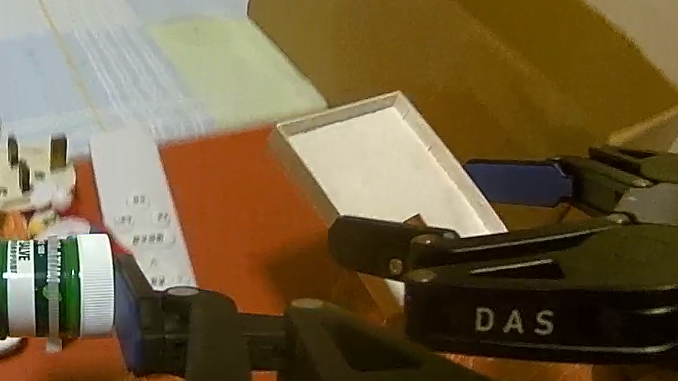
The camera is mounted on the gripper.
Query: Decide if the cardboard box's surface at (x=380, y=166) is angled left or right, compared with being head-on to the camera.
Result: Right.
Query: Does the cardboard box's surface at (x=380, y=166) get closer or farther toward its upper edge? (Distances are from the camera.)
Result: Farther.
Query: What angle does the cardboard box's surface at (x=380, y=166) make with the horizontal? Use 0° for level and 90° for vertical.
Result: 8 deg.
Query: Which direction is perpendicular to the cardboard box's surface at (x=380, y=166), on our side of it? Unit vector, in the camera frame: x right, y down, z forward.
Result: [0.41, -0.57, -0.71]
